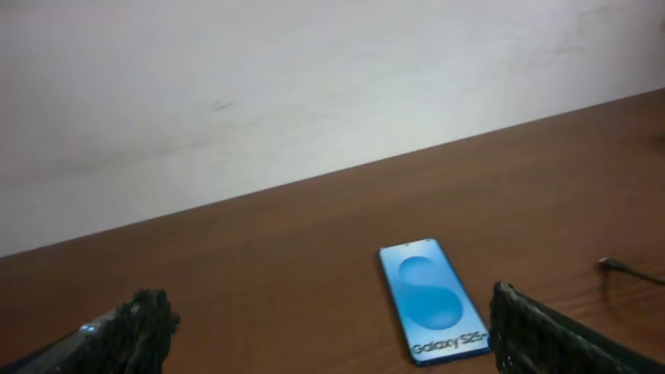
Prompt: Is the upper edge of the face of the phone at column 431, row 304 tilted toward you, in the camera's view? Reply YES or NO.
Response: NO

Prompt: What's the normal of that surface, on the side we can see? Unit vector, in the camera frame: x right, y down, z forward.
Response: x=-0.21, y=-0.85, z=-0.48

